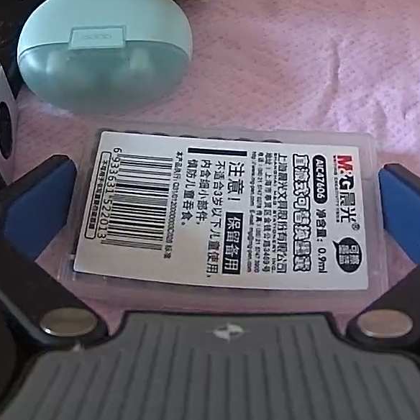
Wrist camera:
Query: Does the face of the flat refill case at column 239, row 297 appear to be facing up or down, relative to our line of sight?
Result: up
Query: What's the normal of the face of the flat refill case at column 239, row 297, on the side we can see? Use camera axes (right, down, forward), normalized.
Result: x=-0.06, y=-0.63, z=-0.77
